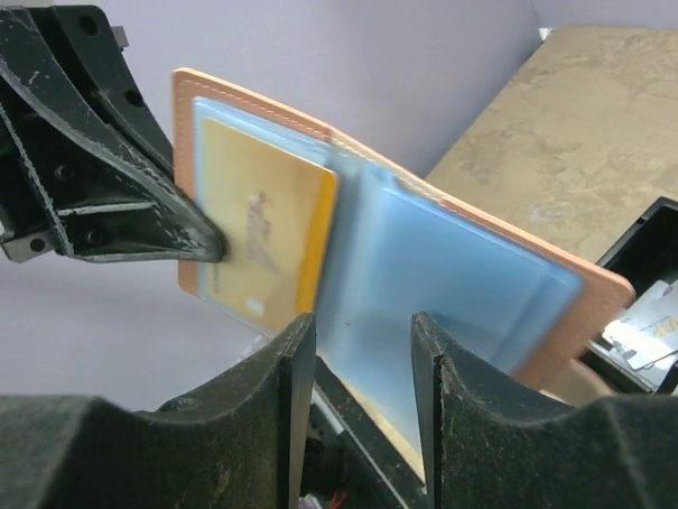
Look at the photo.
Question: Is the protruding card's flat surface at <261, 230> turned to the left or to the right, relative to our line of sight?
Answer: left

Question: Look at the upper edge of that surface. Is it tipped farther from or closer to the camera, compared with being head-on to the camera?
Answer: closer

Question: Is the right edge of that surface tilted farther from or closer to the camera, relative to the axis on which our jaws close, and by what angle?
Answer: 27° closer

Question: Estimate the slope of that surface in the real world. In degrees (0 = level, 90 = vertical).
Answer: 58°

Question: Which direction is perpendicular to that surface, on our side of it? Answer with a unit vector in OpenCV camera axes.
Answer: (-0.49, 0.44, -0.75)

